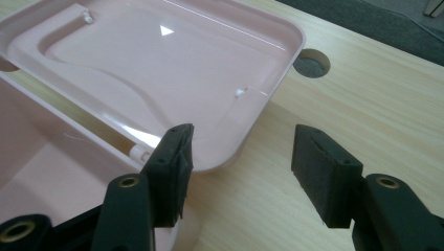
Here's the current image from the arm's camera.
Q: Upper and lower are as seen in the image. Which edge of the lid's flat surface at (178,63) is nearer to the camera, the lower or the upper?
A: lower
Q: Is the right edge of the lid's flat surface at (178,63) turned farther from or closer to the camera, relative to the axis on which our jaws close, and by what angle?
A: 0°
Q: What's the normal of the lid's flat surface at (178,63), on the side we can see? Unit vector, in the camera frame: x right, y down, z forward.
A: [0.01, -0.48, -0.87]
